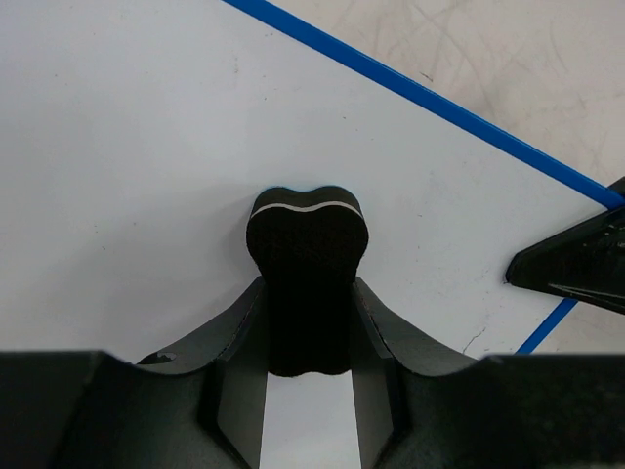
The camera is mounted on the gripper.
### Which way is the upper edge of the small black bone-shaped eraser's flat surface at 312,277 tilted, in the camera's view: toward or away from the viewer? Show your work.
Normal (right, down, forward): x=0.09, y=0.46, z=-0.88
Result: toward

